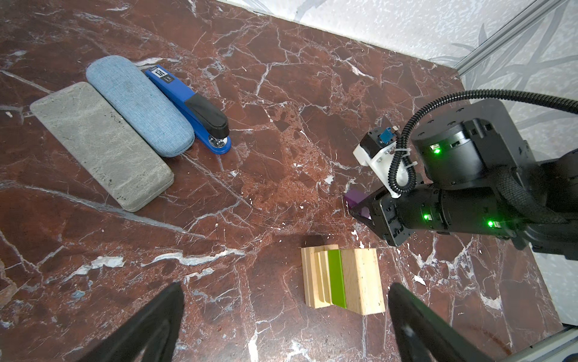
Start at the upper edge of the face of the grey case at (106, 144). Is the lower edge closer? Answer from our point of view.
Yes.
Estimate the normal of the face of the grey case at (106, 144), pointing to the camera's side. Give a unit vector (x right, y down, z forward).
(0.34, -0.32, -0.89)
